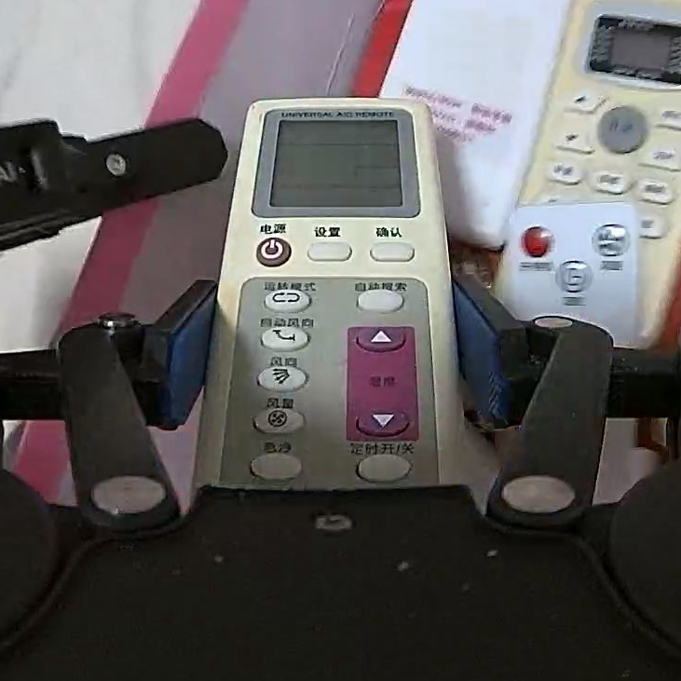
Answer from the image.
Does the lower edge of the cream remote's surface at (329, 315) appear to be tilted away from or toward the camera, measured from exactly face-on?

toward

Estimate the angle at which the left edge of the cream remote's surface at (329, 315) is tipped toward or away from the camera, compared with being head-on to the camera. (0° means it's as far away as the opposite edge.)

3 degrees away

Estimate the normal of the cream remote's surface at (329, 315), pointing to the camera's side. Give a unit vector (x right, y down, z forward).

[-0.03, -0.46, -0.89]

